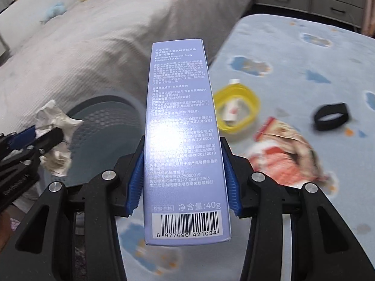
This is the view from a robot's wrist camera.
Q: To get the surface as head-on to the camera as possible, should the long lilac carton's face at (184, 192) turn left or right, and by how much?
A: turn it right by 4°
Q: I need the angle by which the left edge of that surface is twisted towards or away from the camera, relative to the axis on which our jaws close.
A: away by 5°
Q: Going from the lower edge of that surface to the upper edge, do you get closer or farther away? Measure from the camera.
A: farther away
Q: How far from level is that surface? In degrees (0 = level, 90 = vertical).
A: 8°
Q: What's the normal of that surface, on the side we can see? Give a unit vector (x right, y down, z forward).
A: x=-0.06, y=-0.47, z=-0.88
